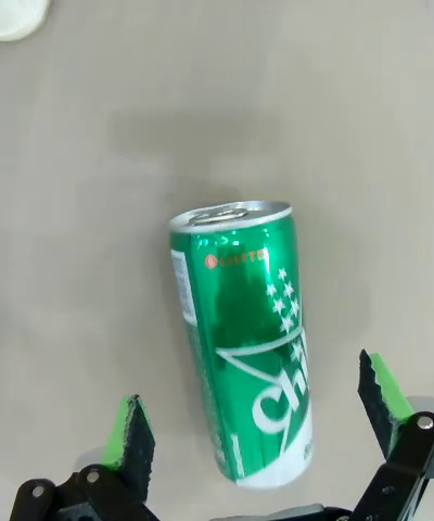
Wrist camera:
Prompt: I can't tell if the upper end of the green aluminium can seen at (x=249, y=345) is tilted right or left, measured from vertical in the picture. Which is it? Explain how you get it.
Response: Ends: upper (x=222, y=204); lower (x=276, y=487)
Result: Left.

